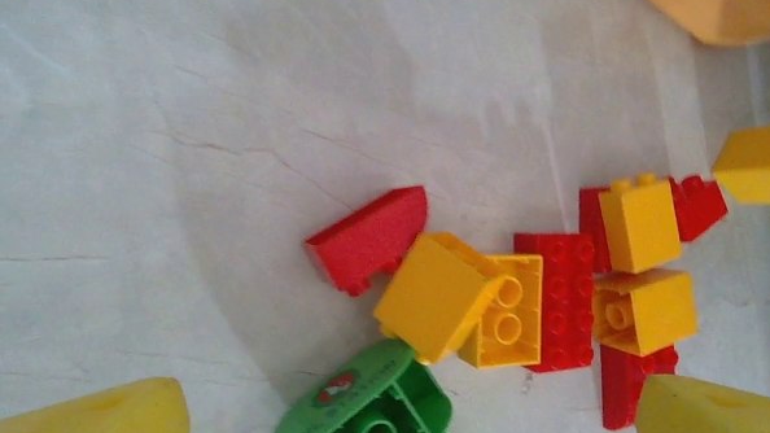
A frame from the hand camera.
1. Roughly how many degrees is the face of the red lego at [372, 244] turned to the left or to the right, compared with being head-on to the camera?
16° to the right.
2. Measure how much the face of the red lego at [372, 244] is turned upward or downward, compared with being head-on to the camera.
3° downward.
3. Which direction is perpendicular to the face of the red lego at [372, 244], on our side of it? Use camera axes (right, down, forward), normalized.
[0.30, 0.00, -0.95]
